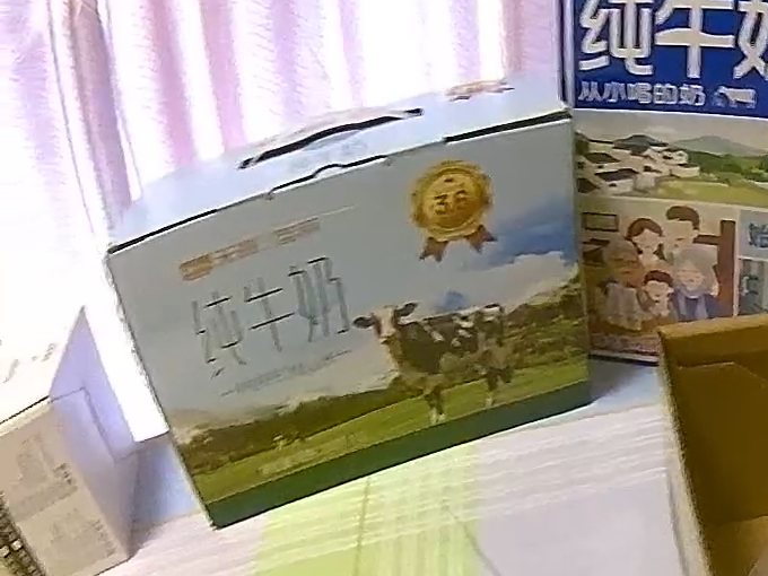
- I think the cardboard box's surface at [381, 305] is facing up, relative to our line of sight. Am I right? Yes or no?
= No
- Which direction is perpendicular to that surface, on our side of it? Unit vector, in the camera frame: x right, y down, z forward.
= (0.07, 0.41, -0.91)
